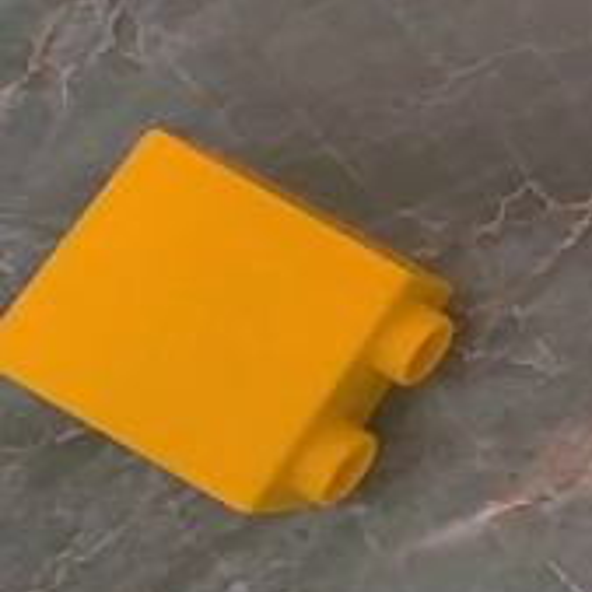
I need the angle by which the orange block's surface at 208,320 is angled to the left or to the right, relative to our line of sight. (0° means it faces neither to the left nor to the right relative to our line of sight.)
Left by 28°.

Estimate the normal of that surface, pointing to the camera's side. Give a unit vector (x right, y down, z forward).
[-0.42, -0.11, -0.90]

